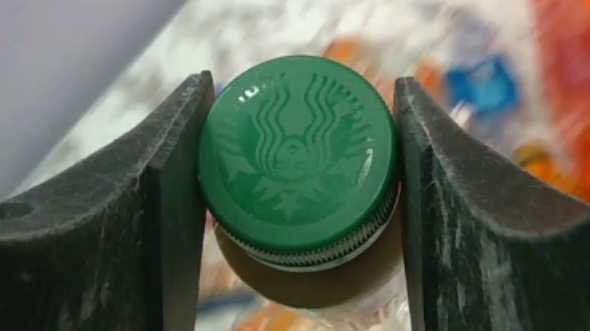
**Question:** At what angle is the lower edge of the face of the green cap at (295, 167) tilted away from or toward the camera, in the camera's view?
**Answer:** toward by 19 degrees

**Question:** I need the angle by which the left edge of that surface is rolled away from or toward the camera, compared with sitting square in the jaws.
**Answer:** away by 6 degrees

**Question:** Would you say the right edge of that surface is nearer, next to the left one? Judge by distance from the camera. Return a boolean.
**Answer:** true

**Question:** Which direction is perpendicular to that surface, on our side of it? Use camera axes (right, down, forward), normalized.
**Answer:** x=-0.18, y=-0.33, z=-0.93

